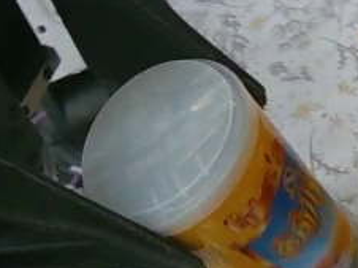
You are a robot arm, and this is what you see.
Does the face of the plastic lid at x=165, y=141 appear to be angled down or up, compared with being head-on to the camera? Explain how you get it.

Normal (right, down, forward): [-0.45, -0.50, -0.74]
Result: up

